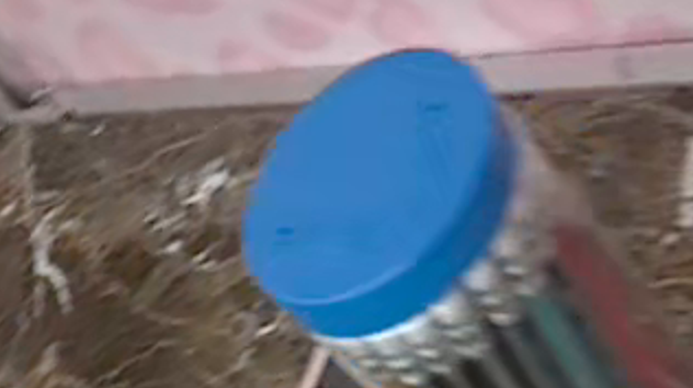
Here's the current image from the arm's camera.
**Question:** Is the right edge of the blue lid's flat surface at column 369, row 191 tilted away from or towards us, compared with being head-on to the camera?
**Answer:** towards

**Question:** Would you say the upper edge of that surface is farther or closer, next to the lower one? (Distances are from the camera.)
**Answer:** farther

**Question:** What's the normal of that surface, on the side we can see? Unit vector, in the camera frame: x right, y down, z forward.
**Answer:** (-0.55, -0.55, -0.63)

